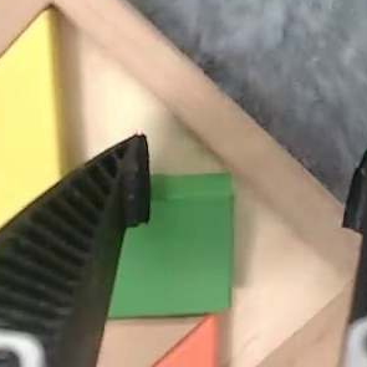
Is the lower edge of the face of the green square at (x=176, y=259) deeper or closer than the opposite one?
deeper
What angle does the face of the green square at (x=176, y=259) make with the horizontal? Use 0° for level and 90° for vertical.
1°
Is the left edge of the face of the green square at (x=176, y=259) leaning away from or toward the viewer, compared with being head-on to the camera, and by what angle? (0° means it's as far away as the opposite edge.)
1° toward
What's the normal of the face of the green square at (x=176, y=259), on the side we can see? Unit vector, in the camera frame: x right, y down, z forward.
[0.03, 0.45, -0.89]
